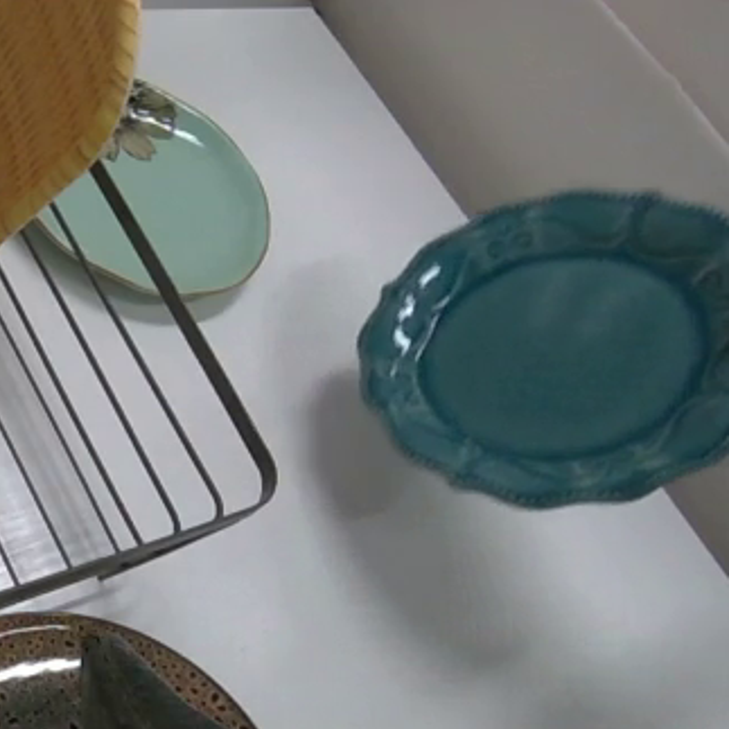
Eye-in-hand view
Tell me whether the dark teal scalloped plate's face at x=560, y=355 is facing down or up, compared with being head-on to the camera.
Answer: up
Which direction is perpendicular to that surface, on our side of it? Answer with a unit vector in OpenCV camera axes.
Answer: x=-0.19, y=-0.45, z=-0.87
